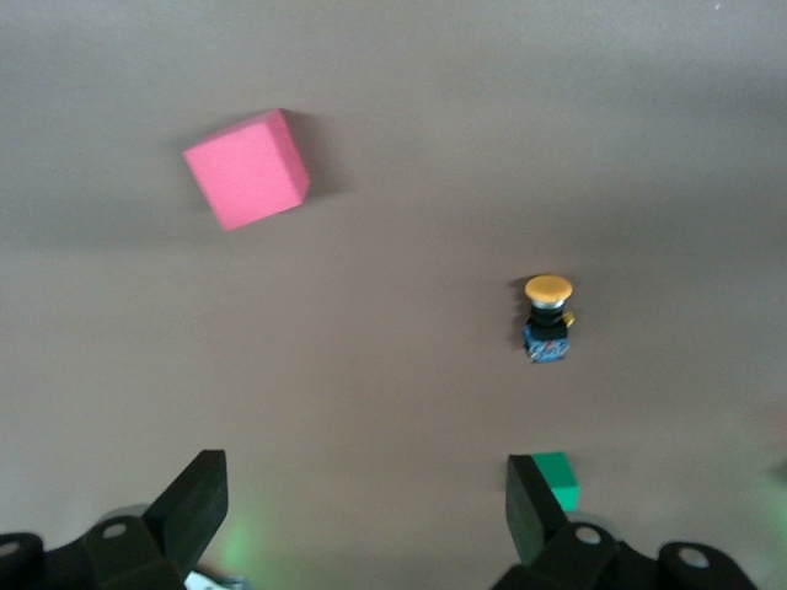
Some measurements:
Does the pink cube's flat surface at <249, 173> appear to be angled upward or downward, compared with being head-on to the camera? downward
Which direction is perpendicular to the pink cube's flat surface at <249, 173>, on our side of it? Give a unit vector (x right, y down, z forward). [0.03, 0.48, -0.88]
